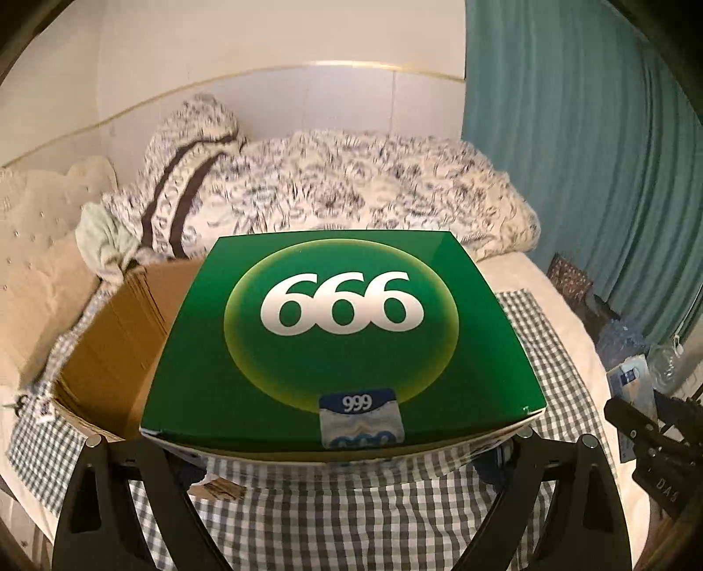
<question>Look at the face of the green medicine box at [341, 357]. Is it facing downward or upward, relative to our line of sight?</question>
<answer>Upward.</answer>
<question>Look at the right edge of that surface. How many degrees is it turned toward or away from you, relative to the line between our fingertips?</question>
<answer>Toward me by 1 deg.</answer>
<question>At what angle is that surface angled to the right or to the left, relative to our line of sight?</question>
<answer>0 deg.</answer>
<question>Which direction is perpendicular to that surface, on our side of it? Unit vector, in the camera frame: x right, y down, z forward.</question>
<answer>x=0.03, y=-0.74, z=-0.67</answer>
